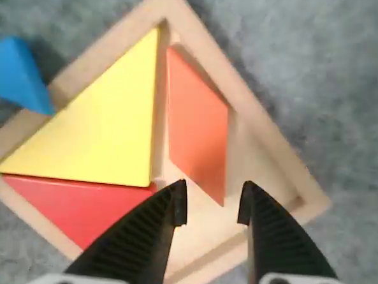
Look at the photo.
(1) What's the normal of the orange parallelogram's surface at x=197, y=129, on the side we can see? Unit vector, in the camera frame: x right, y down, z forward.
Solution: [-0.20, 0.34, -0.92]
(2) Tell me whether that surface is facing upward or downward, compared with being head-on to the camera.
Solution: Down
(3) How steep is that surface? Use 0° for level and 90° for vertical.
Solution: 9°
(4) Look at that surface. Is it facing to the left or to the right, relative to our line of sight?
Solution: Left
